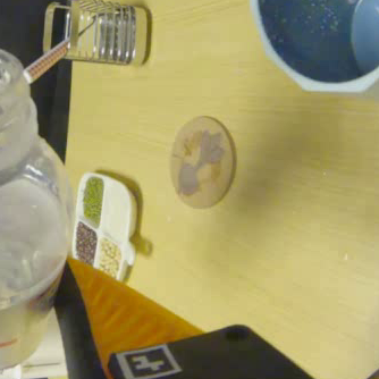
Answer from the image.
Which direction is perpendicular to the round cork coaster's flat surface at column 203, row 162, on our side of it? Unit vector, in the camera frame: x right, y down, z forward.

x=-0.78, y=0.03, z=-0.63

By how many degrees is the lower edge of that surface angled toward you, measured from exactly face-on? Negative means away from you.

0

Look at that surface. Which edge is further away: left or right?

The left edge.

